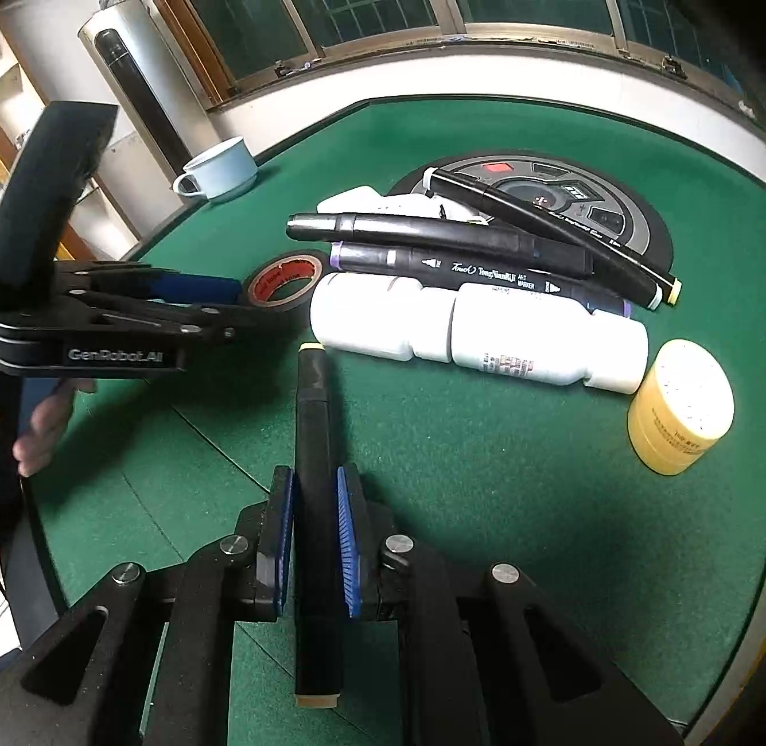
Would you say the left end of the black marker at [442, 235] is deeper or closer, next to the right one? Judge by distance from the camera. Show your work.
Ends: left [287, 225]; right [593, 266]
Axis, right to left (right, down, forward): (-0.95, -0.21, 0.24)
Result: Deeper.
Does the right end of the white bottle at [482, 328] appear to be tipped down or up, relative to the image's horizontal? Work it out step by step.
Ends: right [646, 364]; left [311, 306]
Result: Down.
